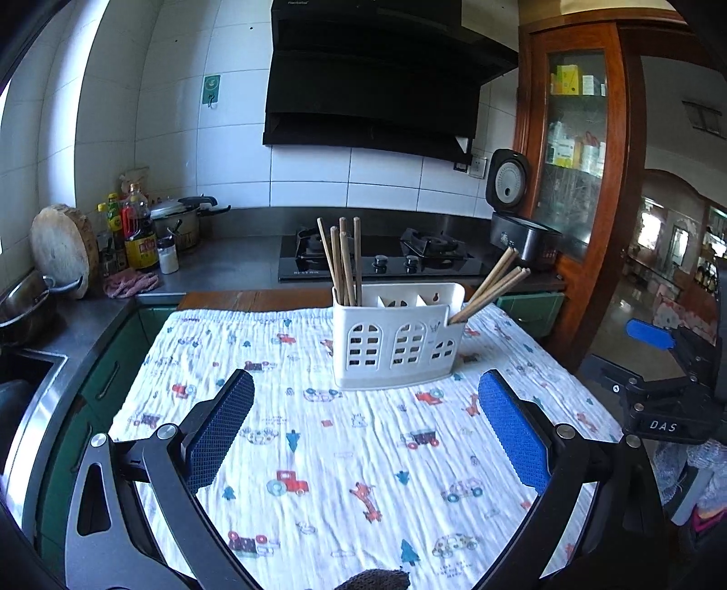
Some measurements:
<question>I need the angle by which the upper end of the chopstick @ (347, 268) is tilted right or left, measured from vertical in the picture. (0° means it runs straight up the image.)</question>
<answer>7° left.</answer>
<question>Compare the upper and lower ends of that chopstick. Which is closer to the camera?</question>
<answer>Upper.</answer>
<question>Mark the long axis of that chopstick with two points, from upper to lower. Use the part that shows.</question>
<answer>(342, 231) and (352, 305)</answer>
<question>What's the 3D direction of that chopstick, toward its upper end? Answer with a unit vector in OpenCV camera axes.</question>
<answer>[-0.08, -0.80, -0.59]</answer>
